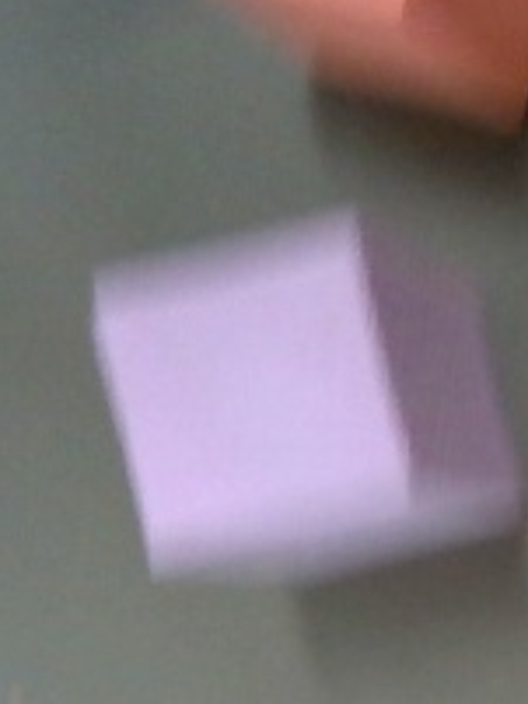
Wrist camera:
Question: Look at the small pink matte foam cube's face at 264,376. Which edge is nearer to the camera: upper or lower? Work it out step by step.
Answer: Normal (right, down, forward): x=-0.55, y=-0.18, z=-0.82
Result: lower

